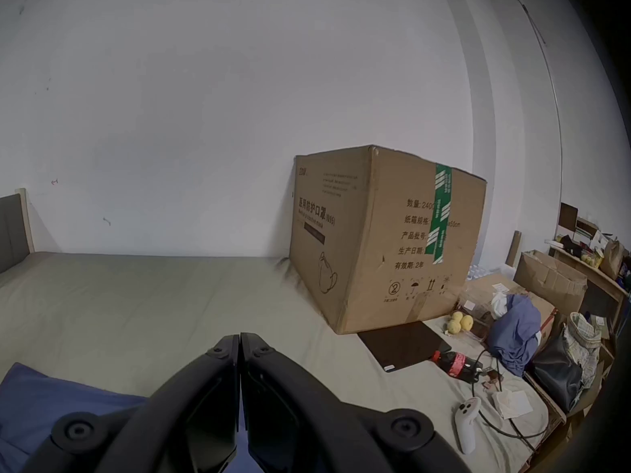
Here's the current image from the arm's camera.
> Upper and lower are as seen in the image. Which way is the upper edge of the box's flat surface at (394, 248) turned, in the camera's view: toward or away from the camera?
toward
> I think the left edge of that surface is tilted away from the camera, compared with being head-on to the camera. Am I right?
no
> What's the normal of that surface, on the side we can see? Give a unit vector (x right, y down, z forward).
x=0.32, y=0.28, z=-0.90
